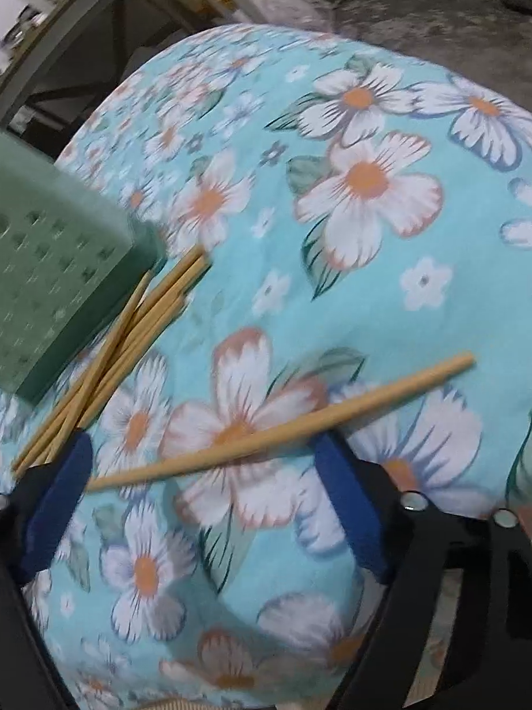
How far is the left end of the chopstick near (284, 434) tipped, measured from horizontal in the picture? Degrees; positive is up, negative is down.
-19
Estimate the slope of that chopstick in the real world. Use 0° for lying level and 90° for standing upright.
1°
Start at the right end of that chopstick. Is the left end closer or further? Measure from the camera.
further
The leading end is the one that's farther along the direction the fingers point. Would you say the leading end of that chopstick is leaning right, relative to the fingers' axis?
no
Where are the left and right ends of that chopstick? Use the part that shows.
(85, 487) and (473, 355)
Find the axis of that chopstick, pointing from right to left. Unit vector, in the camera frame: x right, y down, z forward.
[-0.82, 0.39, 0.42]
